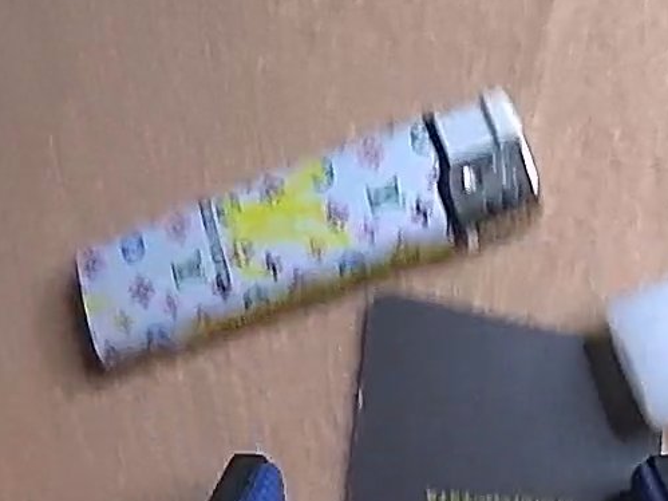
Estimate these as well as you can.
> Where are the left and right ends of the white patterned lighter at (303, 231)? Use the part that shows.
(78, 322) and (530, 145)
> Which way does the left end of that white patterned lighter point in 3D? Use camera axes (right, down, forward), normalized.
[-0.93, 0.36, 0.09]
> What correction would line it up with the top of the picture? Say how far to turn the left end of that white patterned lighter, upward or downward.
Turn it 21° upward.
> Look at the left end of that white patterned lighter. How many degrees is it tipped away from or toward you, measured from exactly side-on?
8° away from me.
